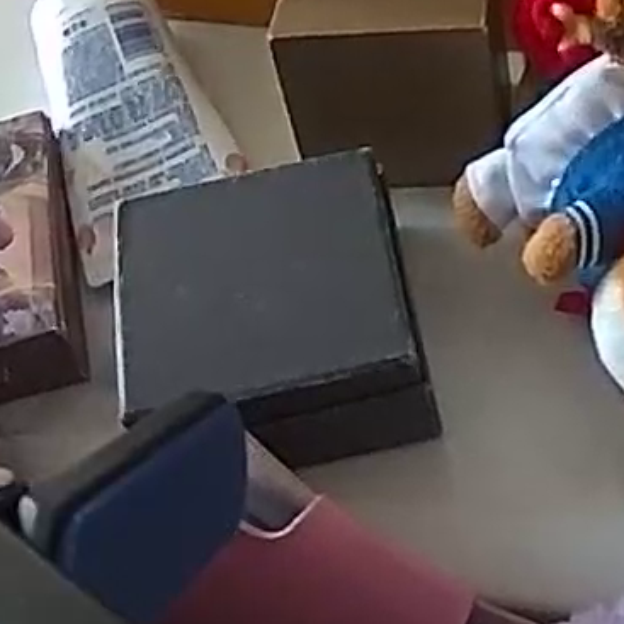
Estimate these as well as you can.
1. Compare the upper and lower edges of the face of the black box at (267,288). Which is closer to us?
the lower edge
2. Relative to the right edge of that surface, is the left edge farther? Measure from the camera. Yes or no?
yes
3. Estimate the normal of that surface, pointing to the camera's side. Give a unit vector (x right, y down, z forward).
[-0.29, -0.57, -0.76]
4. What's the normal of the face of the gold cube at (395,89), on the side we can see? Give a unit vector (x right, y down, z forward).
[-0.19, 0.76, -0.63]
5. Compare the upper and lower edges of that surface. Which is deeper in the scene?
the lower edge
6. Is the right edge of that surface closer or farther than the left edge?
closer
